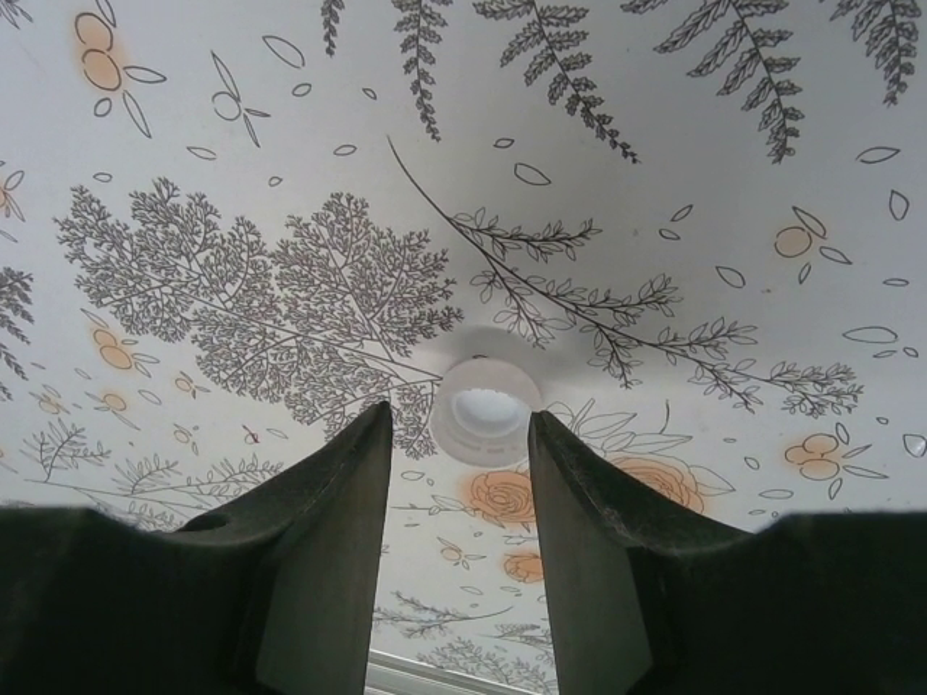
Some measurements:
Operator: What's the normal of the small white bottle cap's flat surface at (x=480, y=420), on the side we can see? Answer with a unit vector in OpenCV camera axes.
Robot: [-0.22, 0.48, -0.85]
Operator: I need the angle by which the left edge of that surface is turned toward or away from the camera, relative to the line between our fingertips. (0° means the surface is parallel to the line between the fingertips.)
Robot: 12° away
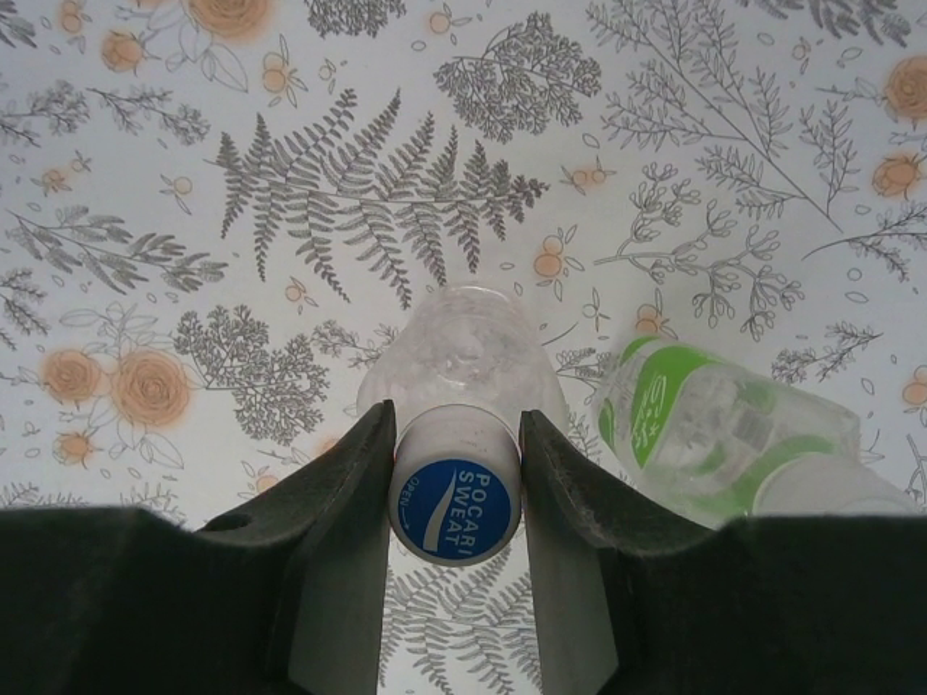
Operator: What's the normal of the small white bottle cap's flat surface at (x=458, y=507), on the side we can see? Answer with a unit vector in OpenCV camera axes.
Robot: [-0.01, 0.18, -0.98]
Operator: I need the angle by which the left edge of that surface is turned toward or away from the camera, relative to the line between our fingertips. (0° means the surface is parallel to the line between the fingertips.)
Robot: 0°
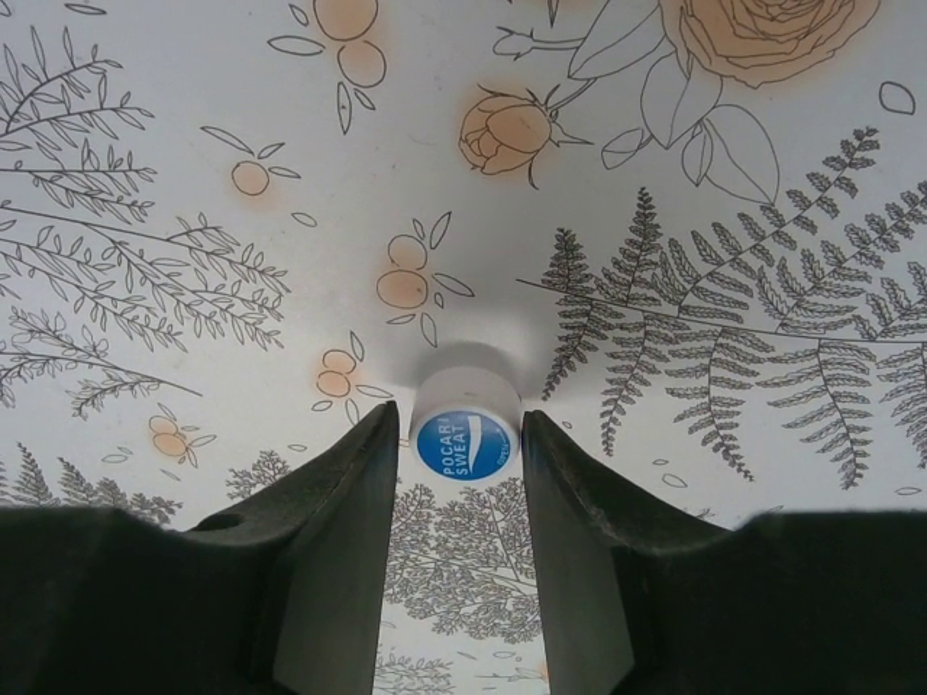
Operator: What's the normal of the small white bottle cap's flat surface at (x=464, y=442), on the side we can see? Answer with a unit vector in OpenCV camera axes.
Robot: [-0.03, 0.36, -0.93]
